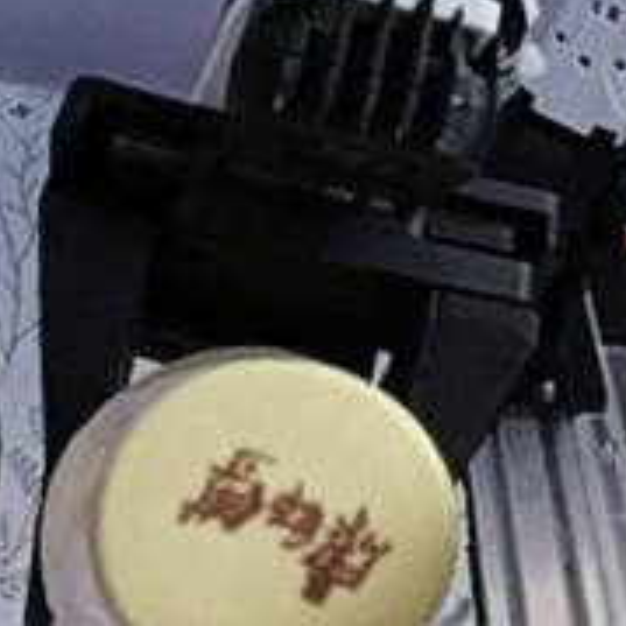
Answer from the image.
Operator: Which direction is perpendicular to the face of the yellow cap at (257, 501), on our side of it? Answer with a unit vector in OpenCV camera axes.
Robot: [0.09, -0.20, -0.98]
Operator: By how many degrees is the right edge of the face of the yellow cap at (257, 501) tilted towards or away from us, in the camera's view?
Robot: 2 degrees away from us
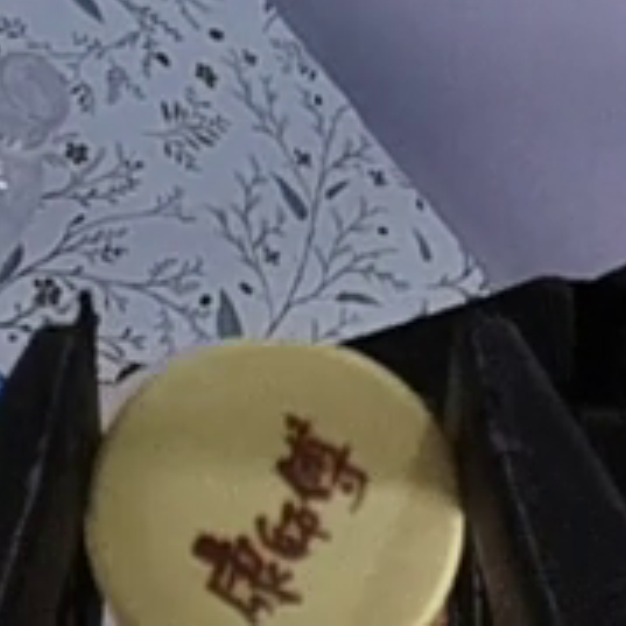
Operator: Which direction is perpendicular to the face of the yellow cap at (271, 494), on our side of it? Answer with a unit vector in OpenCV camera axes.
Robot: [0.02, -0.29, -0.96]
